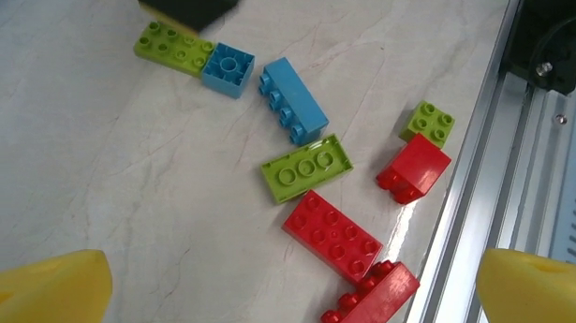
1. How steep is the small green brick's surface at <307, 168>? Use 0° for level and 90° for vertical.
4°.
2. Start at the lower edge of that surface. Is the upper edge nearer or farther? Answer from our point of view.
Farther.
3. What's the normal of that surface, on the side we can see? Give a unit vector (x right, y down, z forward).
(0.08, -0.36, -0.93)
